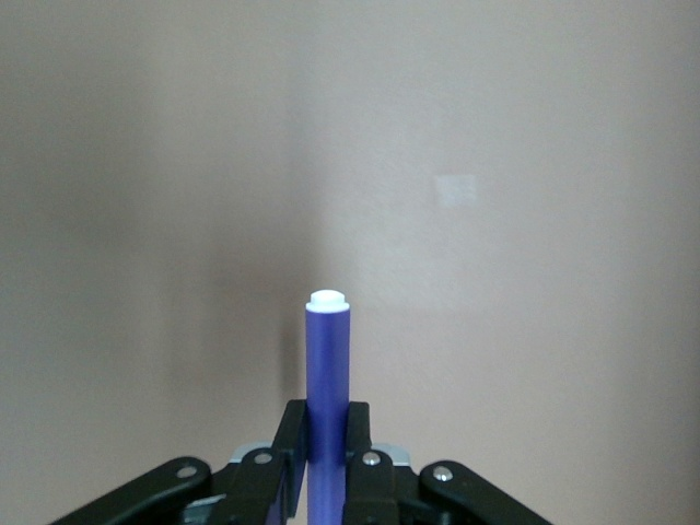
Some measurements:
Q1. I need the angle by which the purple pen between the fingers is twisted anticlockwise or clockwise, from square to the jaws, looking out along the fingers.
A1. Clockwise by 2 degrees

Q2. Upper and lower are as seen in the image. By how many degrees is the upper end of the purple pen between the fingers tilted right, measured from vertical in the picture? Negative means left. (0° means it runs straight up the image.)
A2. 1

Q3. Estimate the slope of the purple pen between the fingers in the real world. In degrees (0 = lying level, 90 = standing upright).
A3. 1 degree

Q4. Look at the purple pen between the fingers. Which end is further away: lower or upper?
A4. Lower

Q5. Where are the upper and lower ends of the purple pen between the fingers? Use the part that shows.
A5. [329, 290] and [326, 524]

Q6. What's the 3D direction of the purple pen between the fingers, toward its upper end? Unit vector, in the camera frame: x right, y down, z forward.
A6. x=0.02, y=-1.00, z=-0.08

